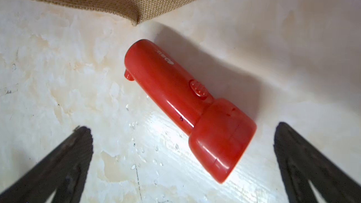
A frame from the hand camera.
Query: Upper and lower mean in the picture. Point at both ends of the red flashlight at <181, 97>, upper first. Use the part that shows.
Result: <131, 45> and <240, 157>
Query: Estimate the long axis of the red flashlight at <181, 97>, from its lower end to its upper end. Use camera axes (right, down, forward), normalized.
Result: [-0.69, -0.64, 0.34]
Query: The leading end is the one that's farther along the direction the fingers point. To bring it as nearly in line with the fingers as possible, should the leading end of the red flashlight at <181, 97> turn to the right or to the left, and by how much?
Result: turn it to the right by 46 degrees
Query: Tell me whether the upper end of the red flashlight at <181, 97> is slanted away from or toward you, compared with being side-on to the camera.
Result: away from me
